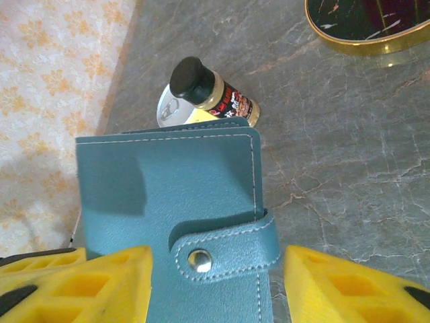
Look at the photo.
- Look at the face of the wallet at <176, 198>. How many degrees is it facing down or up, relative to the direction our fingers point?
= 25 degrees up
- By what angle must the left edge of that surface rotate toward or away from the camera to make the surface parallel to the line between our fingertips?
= turn it 1 degree toward the camera
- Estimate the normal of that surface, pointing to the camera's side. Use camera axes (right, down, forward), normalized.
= (-0.03, 0.02, -1.00)
